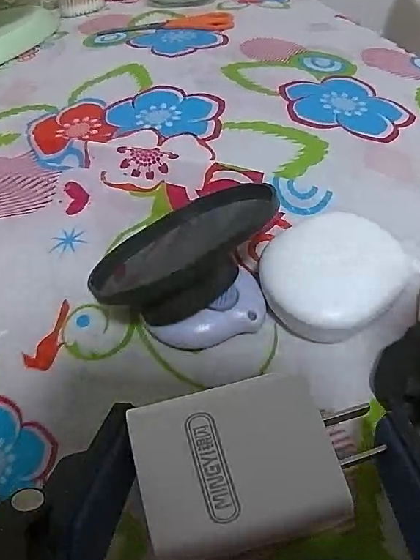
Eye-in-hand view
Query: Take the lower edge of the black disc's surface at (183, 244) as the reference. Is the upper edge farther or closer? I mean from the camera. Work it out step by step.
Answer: Normal (right, down, forward): (-0.31, -0.75, -0.58)
Result: Farther.
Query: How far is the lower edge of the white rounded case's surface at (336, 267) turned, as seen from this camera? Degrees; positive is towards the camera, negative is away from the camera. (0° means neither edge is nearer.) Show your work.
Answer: Normal (right, down, forward): (-0.04, -0.63, -0.78)
Result: 41
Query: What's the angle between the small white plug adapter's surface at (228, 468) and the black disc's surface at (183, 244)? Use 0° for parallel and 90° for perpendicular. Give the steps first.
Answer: Normal (right, down, forward): (-0.13, -0.58, -0.81)
Other normal: (-0.31, -0.75, -0.58)
Result: 19°.
